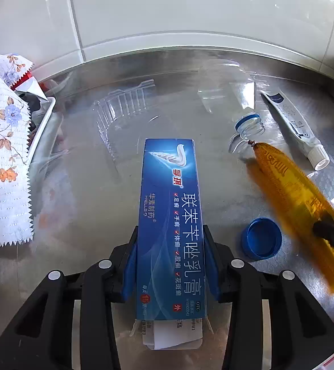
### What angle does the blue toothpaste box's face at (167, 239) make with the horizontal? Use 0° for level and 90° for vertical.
7 degrees

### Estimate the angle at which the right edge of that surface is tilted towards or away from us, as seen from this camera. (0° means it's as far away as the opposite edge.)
5 degrees away

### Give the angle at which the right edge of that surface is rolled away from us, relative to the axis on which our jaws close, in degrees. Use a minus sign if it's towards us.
6

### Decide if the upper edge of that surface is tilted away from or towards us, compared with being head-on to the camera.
away

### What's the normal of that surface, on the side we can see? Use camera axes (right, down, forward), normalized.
[0.09, -0.52, -0.85]

